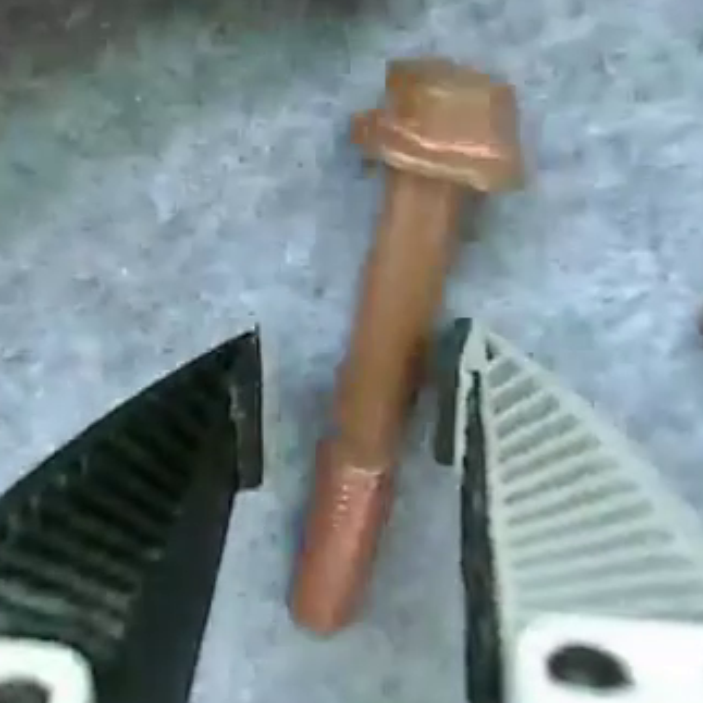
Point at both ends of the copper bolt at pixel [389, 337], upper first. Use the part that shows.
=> [460, 64] and [313, 631]
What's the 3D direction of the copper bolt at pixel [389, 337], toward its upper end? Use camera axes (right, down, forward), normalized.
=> [0.21, -0.83, -0.51]
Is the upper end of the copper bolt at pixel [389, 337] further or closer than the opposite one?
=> closer
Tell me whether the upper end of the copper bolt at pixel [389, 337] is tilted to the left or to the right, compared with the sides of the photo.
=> right
